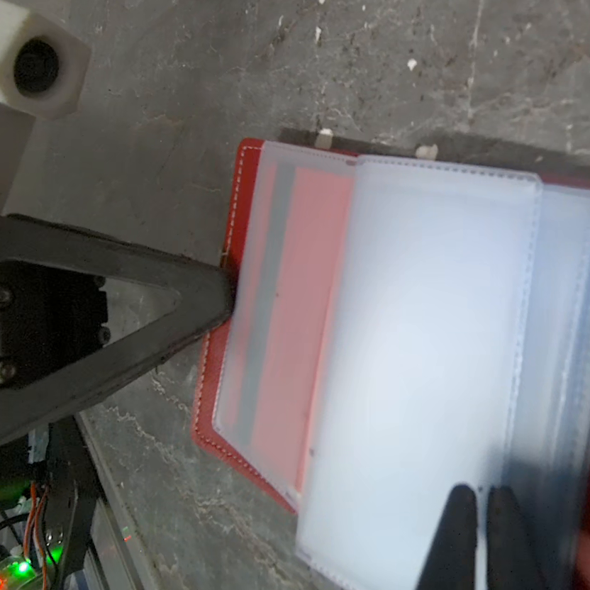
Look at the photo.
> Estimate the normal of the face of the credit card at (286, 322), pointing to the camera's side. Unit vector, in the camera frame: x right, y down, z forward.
x=-0.85, y=-0.01, z=-0.52
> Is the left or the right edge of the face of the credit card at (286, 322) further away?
left
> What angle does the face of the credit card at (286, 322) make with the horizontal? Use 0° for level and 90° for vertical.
1°
